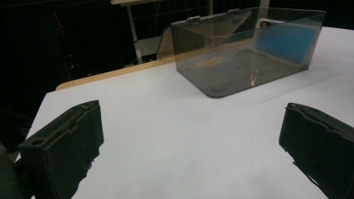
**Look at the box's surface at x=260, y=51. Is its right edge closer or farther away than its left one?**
farther away

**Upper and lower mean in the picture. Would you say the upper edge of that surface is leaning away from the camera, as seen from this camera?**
no

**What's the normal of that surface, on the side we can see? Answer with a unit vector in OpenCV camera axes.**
[0.38, 0.47, -0.80]

